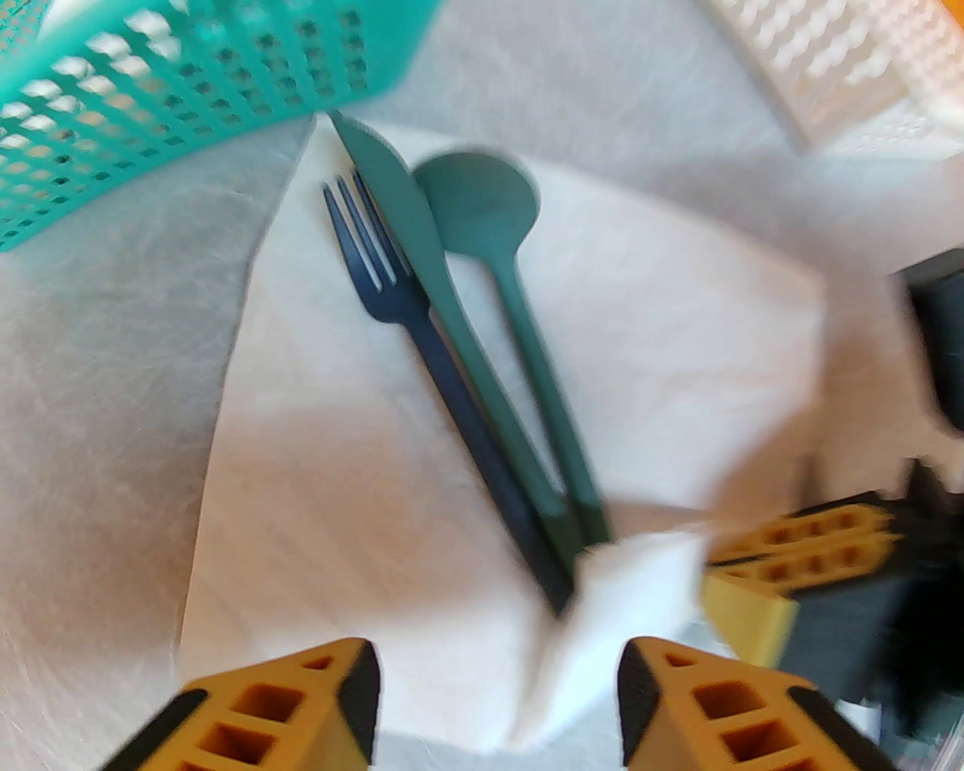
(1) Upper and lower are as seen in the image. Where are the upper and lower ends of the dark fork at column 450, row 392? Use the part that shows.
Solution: column 332, row 180 and column 573, row 605
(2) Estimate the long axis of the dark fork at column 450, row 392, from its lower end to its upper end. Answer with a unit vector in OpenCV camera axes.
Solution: (-0.50, -0.87, 0.05)
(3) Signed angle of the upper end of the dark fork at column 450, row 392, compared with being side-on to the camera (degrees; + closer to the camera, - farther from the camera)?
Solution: -5
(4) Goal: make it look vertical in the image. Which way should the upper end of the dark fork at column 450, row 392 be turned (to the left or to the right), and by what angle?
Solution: Turn it 30° right.
